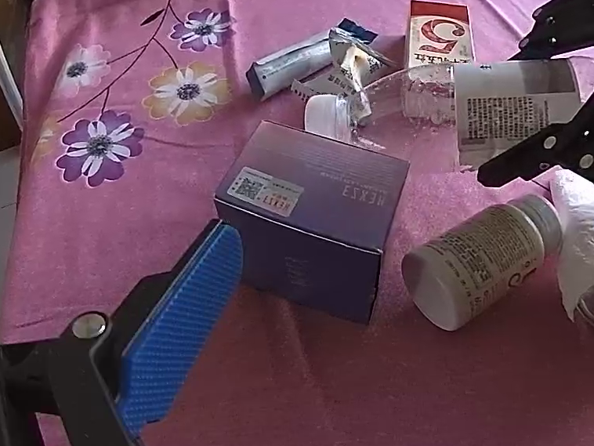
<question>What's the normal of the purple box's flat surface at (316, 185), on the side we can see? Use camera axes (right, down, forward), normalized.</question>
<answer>[-0.05, -0.56, -0.83]</answer>
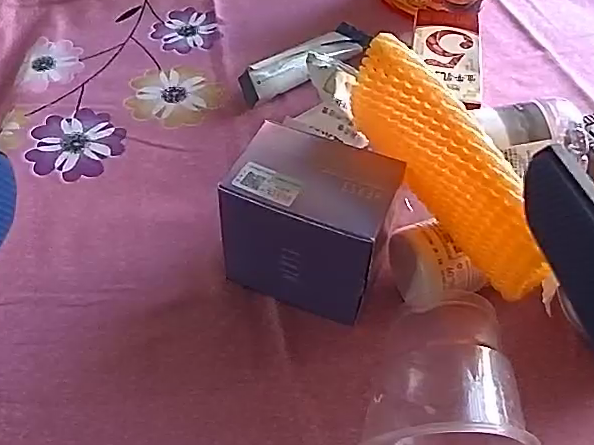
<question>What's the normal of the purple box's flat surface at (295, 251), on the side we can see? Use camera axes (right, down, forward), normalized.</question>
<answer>[-0.41, 0.70, -0.59]</answer>
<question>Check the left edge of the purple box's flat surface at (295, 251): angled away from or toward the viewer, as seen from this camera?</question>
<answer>Away from the viewer.</answer>
